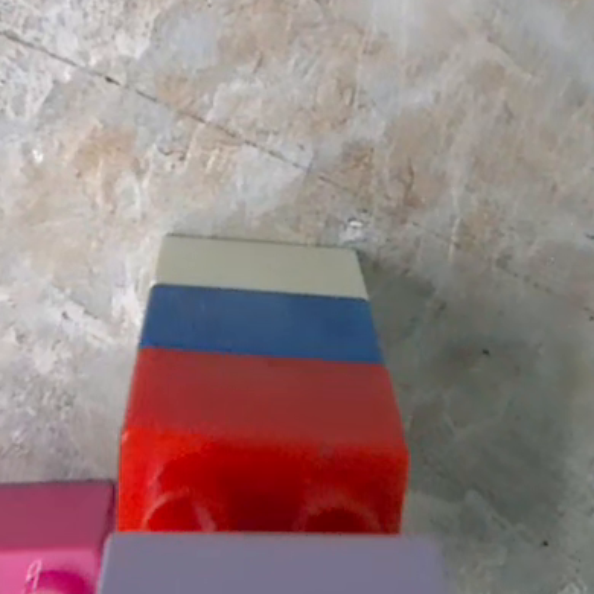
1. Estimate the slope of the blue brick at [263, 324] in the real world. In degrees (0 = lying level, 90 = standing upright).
7 deg
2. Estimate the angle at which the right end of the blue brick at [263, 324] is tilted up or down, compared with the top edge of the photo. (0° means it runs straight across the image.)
5 deg down
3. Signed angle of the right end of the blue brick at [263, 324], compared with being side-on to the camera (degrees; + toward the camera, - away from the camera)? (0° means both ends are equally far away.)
3
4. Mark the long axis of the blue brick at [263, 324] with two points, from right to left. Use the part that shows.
[384, 335] and [142, 312]
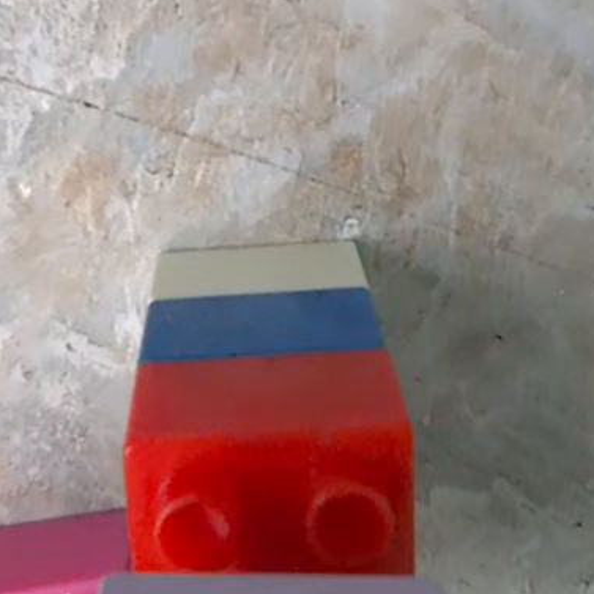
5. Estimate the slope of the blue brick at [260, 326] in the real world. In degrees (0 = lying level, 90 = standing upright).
2 deg
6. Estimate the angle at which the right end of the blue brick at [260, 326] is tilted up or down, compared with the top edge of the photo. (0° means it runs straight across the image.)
4 deg up
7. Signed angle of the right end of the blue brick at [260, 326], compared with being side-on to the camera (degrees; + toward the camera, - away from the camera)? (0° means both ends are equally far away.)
-3
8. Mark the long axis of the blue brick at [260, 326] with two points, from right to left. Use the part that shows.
[382, 318] and [139, 334]
